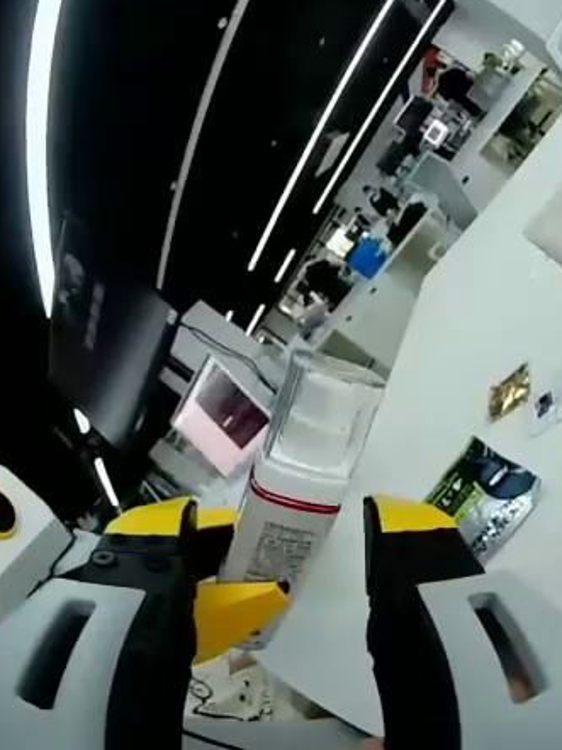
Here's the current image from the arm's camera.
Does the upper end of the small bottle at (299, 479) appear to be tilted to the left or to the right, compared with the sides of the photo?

To the right.

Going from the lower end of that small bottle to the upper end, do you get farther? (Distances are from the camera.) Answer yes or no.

No.

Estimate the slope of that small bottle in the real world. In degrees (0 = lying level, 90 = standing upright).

19 deg.

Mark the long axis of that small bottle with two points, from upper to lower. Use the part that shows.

(340, 360) and (254, 594)

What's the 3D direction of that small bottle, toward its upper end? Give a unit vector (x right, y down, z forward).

x=0.30, y=-0.95, z=-0.13

